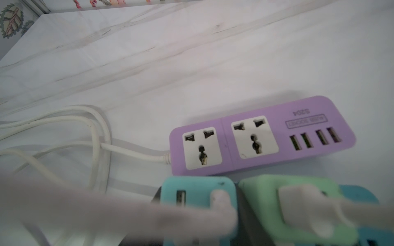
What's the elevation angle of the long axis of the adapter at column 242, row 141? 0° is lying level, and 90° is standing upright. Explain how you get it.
Ends: right column 348, row 120; left column 170, row 156
Axis, left to right (right, down, forward): (0.98, -0.20, -0.05)
Up: (-0.13, -0.40, -0.91)
Result: 0°
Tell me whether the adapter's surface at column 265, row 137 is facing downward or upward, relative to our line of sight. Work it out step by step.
Normal (right, down, forward): (-0.13, -0.38, -0.91)
Result: upward
